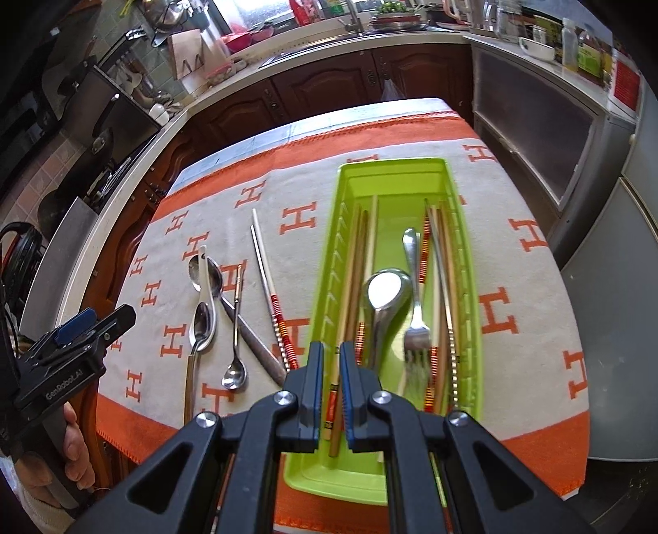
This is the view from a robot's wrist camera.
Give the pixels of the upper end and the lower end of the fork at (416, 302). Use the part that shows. (410, 227) and (417, 377)
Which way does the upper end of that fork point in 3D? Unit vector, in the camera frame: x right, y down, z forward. [0.13, -0.79, 0.59]
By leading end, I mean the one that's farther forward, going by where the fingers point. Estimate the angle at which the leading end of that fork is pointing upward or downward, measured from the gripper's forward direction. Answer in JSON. {"direction": "up", "degrees": 42}
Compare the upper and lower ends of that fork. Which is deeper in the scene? The upper end.
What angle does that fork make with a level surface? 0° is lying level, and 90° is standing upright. 6°.
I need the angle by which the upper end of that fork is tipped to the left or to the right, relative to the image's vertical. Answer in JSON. {"direction": "left", "degrees": 3}
